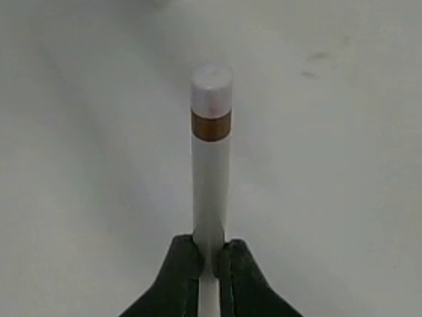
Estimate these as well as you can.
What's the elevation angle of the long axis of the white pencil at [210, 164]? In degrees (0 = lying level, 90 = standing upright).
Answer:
69°.
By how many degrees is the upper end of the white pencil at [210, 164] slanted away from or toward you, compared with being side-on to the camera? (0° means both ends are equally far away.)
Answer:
52° toward me.
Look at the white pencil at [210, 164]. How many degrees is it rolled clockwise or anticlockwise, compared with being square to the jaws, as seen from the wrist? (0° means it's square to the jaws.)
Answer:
1° clockwise.
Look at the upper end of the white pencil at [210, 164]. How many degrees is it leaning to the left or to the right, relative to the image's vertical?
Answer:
0°.
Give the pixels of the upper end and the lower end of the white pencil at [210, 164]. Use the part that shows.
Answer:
[211, 65] and [210, 263]
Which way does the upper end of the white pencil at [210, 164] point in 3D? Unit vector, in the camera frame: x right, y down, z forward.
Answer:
(0.00, -0.65, -0.76)
